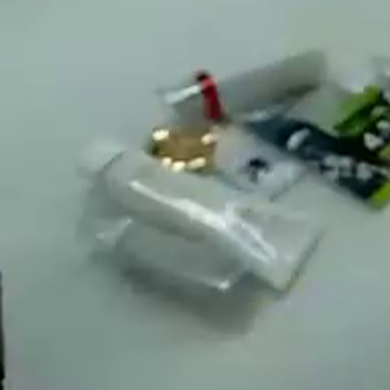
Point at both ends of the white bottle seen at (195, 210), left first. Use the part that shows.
(82, 157) and (311, 255)

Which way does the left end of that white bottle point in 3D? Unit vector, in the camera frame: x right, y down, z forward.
[-0.84, -0.34, 0.43]

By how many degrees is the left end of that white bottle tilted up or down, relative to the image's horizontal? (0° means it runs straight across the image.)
Up by 23°

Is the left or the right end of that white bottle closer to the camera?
The right end

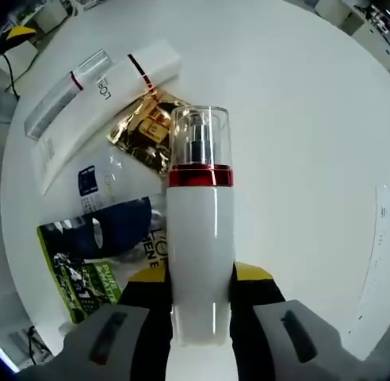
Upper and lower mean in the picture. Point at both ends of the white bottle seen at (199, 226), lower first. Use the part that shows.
(200, 344) and (199, 106)

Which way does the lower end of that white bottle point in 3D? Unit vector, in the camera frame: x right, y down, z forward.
[0.00, 0.99, -0.11]

